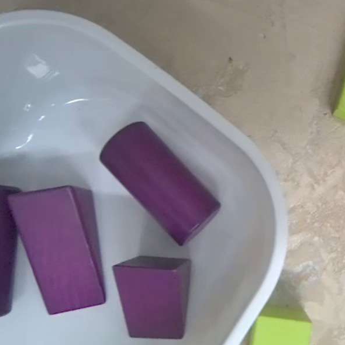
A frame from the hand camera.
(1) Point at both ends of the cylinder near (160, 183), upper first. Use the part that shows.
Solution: (115, 133) and (202, 228)
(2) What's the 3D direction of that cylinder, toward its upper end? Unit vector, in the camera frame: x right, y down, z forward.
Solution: (-0.65, -0.72, 0.25)
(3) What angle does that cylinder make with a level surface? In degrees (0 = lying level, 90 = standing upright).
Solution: 1 deg.
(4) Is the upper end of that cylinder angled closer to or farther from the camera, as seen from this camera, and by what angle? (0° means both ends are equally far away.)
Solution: 15 deg farther.
